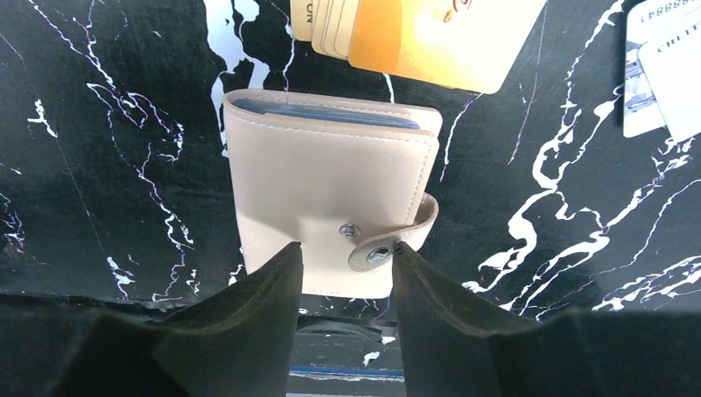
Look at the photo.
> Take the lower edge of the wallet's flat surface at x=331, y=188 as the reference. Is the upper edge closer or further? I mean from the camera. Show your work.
Normal (right, down, forward): [-0.08, 0.67, -0.74]
Result: closer
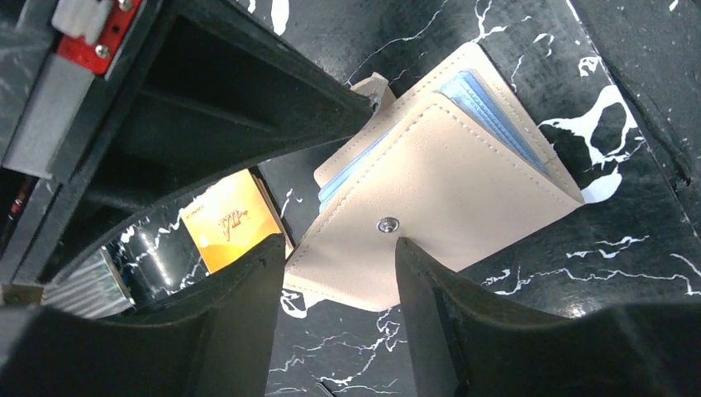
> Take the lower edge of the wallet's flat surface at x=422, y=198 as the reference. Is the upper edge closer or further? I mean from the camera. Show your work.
Normal (right, down, forward): [-0.02, 0.59, -0.80]
Result: closer
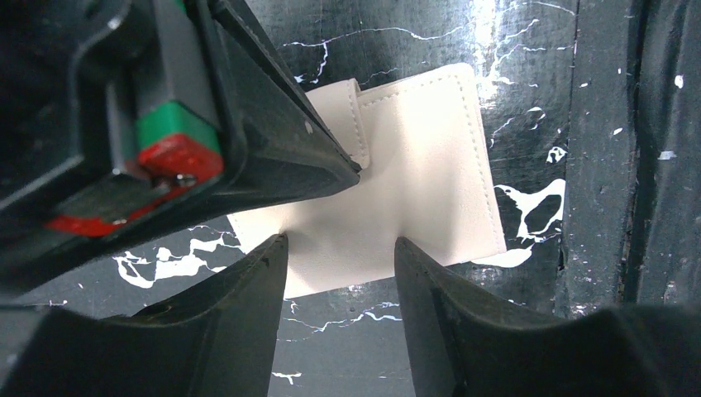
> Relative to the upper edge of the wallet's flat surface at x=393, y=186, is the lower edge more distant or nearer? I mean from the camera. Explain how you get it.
Normal (right, down, forward): [-0.09, 0.36, -0.93]
Result: more distant
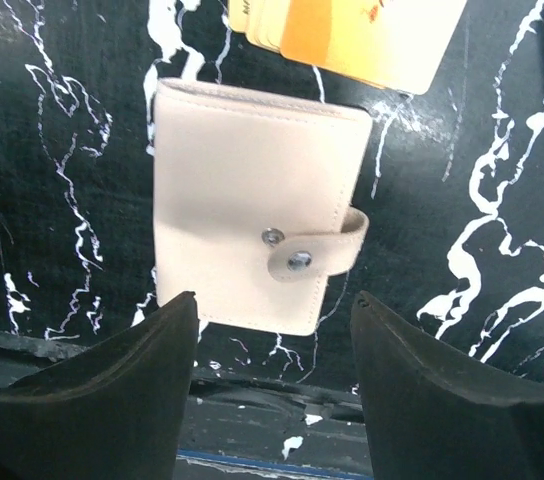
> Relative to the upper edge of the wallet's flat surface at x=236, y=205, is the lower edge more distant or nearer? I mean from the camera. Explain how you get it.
Normal (right, down, forward): [-0.14, 0.55, -0.82]
Result: more distant
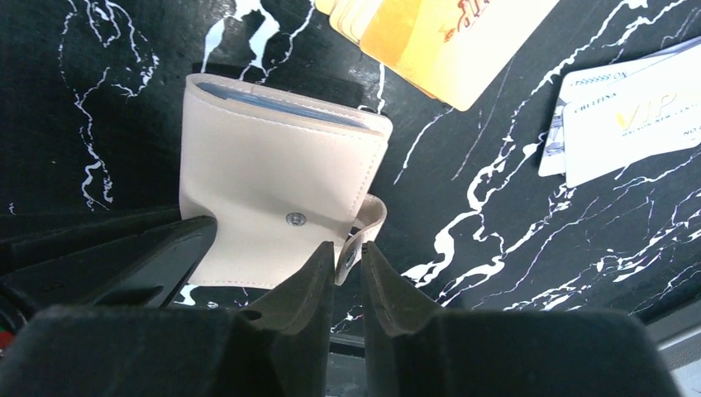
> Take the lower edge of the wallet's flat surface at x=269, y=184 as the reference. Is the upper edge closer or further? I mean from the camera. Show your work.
Normal (right, down, forward): [0.10, 0.62, -0.77]
Result: closer
